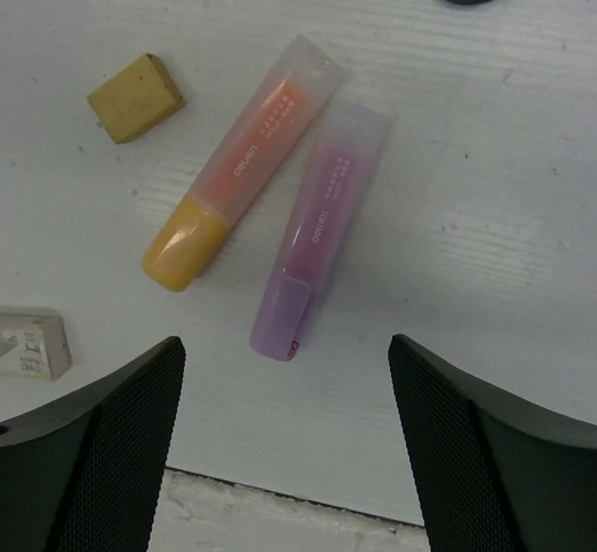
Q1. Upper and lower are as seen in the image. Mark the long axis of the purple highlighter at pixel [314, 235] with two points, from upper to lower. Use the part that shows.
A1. [364, 107] and [268, 356]

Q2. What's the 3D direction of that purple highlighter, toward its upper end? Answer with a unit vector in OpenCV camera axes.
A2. (0.35, -0.91, -0.20)

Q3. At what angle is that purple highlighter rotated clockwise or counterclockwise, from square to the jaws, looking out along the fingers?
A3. 25 degrees CW.

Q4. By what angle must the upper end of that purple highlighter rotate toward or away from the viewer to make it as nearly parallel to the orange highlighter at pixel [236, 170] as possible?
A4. Turn it 5 degrees toward the viewer.

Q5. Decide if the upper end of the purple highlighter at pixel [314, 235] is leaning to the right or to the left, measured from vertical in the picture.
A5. Right.

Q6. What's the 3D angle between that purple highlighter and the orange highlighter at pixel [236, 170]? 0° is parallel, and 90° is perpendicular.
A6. 17 degrees.

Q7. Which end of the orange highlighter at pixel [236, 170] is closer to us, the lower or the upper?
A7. Upper.

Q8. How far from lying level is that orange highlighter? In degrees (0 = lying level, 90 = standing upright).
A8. 4 degrees.

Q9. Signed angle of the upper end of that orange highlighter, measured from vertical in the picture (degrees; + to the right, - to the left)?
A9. 34

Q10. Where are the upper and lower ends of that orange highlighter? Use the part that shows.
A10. [319, 48] and [160, 284]

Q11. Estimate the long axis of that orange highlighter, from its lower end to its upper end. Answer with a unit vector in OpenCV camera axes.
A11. (0.59, -0.75, -0.28)

